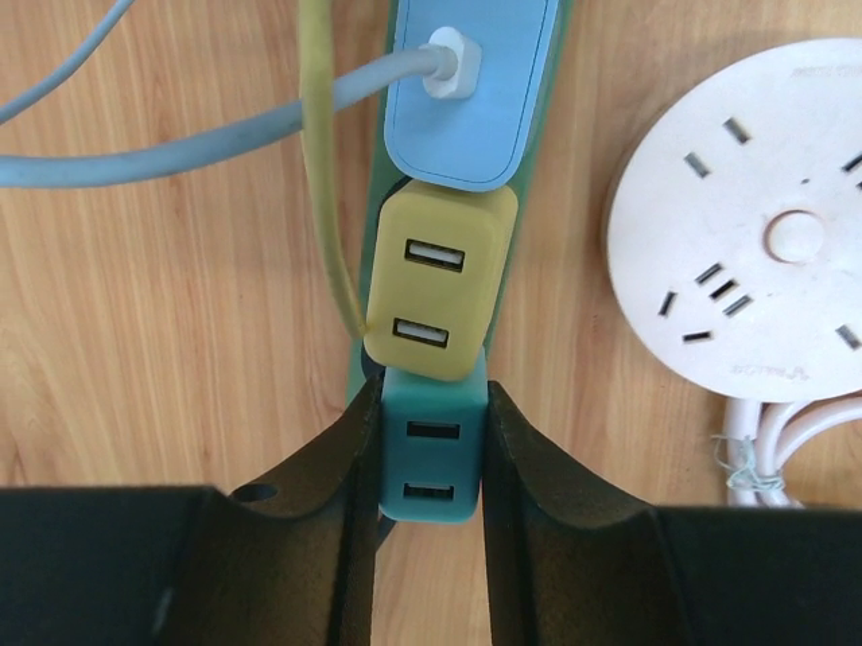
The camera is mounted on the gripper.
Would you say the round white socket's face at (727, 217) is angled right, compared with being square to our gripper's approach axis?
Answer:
No
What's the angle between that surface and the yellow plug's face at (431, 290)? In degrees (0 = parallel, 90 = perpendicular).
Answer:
7 degrees
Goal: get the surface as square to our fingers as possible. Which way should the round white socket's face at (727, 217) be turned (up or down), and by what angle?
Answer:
Turn it down by 33 degrees
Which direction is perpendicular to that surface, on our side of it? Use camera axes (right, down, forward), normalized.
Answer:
[-0.26, 0.27, -0.93]
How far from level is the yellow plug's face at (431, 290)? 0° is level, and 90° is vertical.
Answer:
7 degrees
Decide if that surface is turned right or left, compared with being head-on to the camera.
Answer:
Left
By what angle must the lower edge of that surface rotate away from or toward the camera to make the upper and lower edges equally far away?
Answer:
Turn it toward the camera by 18 degrees
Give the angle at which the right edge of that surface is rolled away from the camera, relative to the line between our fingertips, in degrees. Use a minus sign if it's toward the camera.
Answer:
-9
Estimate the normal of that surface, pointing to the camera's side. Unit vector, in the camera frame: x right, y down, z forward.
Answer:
[-0.17, 0.36, -0.92]
